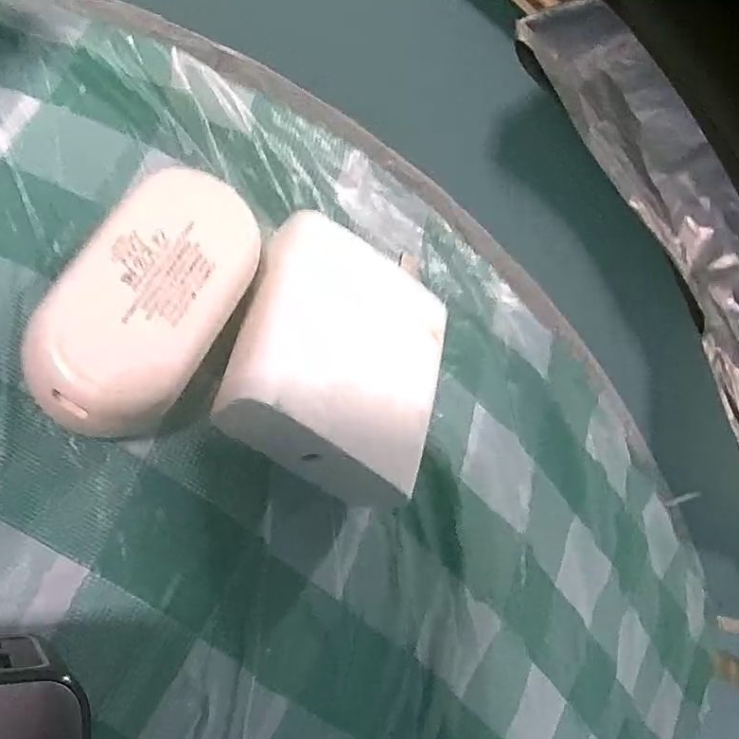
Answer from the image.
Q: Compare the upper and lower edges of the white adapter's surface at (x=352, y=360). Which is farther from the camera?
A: Upper
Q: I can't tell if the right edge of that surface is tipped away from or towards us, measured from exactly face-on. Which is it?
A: Away
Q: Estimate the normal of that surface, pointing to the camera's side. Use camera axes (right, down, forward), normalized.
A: x=0.58, y=-0.27, z=-0.77
